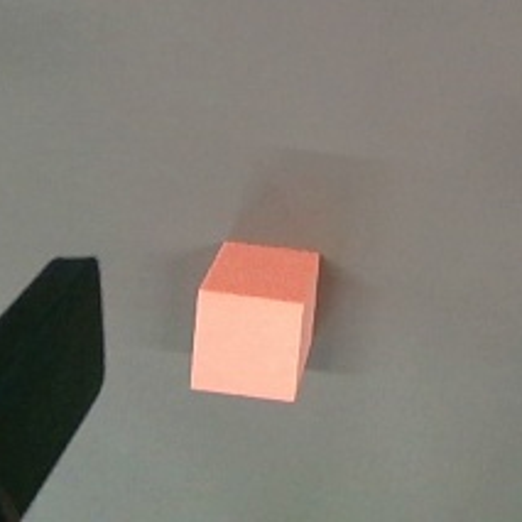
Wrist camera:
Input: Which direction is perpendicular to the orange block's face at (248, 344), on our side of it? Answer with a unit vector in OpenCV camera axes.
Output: (-0.19, 0.44, -0.88)
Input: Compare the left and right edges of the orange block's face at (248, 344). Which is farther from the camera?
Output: left
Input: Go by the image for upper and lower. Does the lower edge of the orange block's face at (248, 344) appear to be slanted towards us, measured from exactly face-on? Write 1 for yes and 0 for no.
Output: 0
